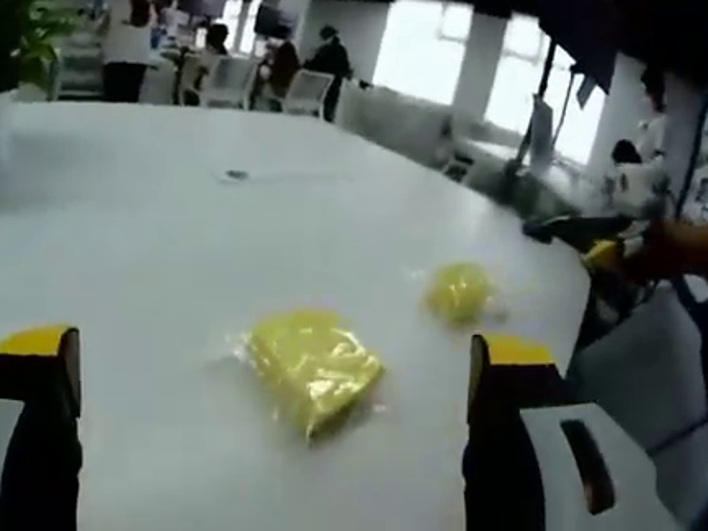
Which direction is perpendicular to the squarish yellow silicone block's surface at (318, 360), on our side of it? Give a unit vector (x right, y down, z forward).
x=0.32, y=-0.78, z=-0.53

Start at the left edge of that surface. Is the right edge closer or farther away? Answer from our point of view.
farther away

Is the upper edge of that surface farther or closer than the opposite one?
farther

